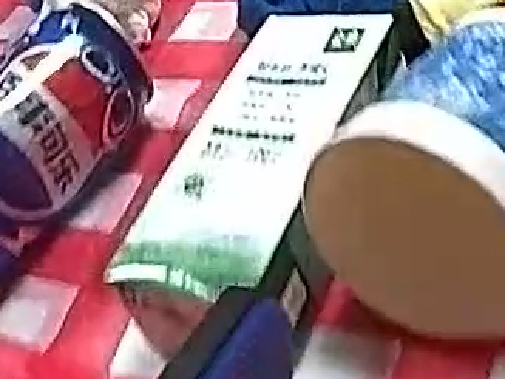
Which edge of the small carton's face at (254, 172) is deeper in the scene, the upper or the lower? The upper edge
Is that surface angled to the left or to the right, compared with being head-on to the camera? To the left
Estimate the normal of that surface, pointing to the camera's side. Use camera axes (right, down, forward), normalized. x=-0.34, y=-0.70, z=-0.63
